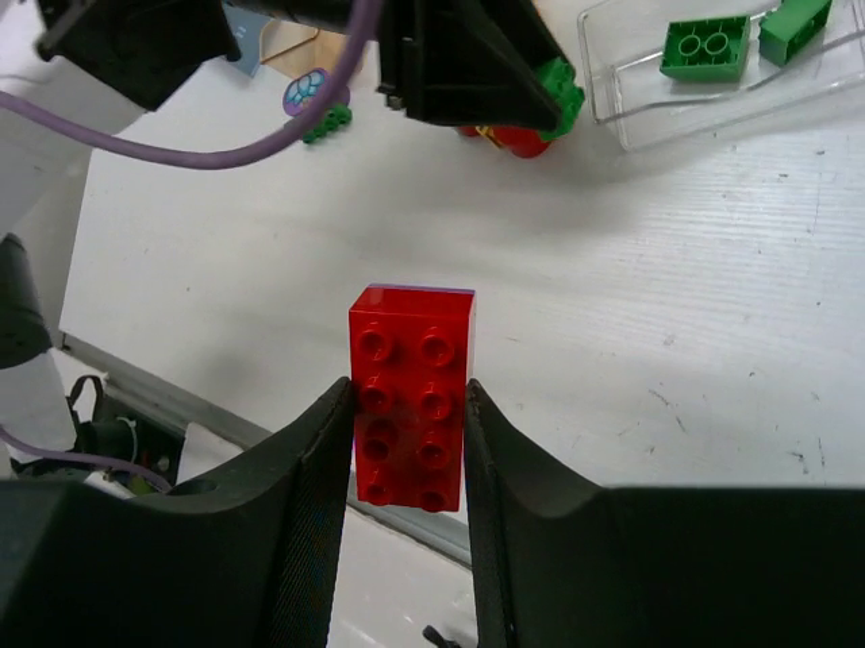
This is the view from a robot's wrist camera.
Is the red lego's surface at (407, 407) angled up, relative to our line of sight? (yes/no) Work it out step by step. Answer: Normal (right, down, forward): x=-0.10, y=0.33, z=-0.94
Result: no
